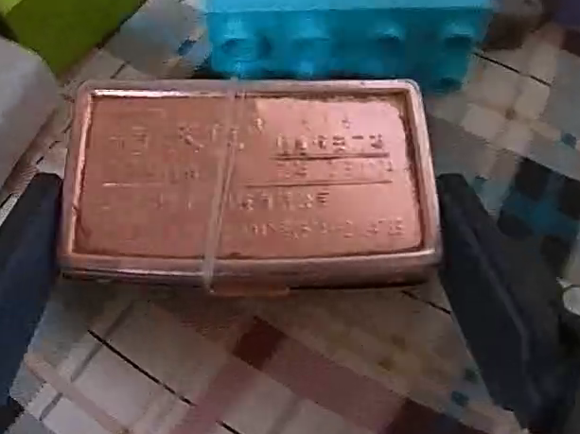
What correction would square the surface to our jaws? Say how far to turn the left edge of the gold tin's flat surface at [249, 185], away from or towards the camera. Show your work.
Normal (right, down, forward): [0.01, -0.34, -0.94]
Line between the fingertips: [1.00, -0.01, 0.08]
Result: turn it towards the camera by 3°
